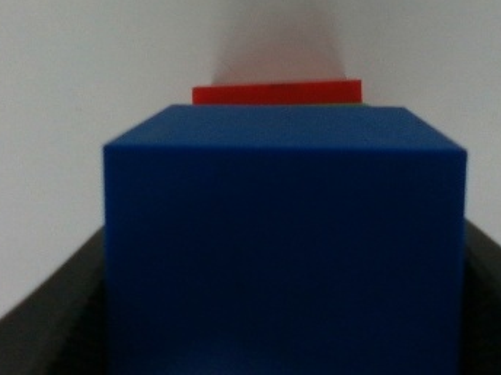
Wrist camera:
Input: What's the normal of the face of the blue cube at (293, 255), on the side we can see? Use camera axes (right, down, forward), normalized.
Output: (-0.01, 0.13, -0.99)
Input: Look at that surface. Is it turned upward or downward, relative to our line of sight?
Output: Down
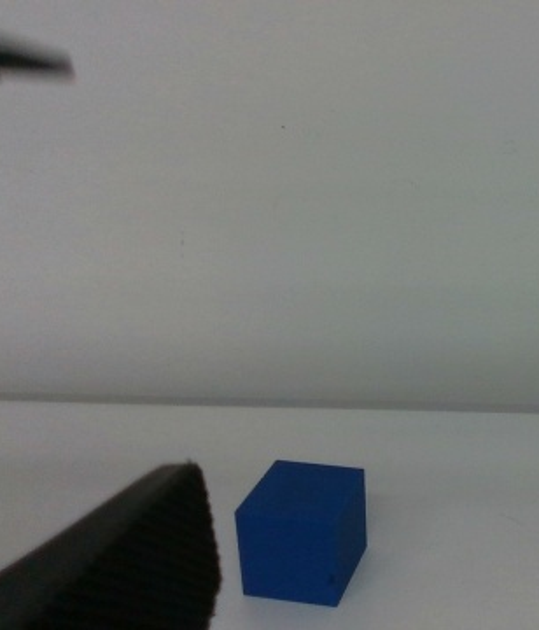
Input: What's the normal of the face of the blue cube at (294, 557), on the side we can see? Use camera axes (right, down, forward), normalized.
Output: (-0.43, 0.19, -0.88)
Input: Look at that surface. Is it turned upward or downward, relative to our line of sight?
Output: Down
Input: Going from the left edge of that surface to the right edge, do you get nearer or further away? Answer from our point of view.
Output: Nearer
